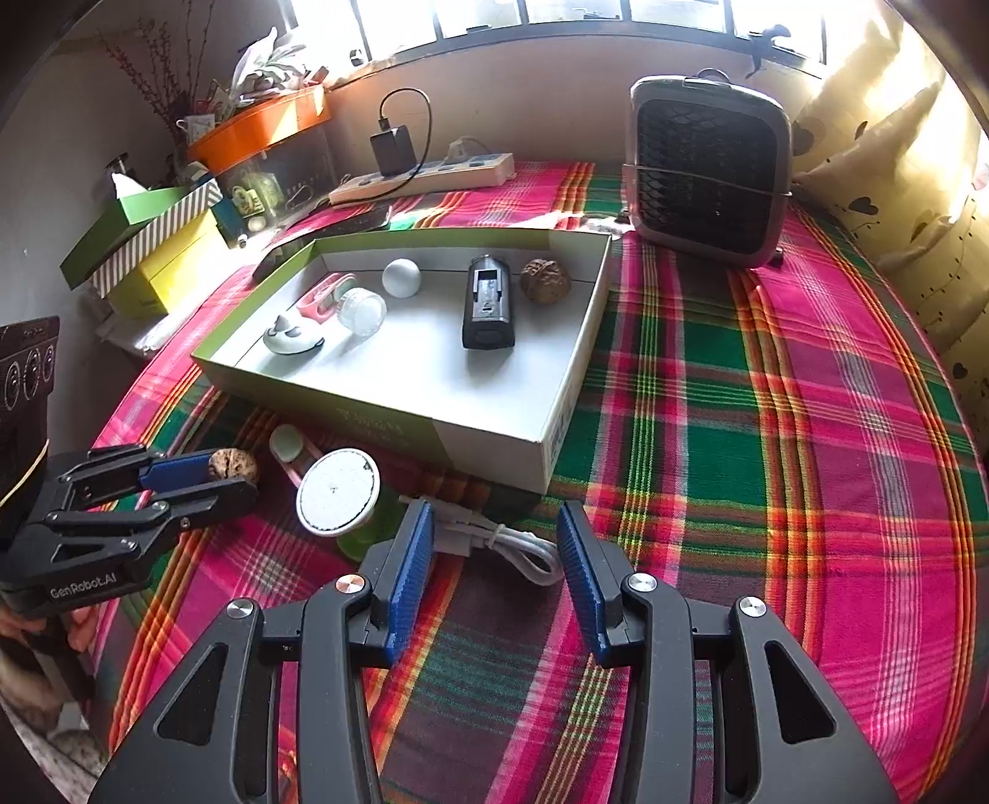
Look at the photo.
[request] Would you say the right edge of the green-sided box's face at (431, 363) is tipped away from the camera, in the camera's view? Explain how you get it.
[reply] Normal (right, down, forward): (-0.16, -0.63, -0.76)
Result: Nope
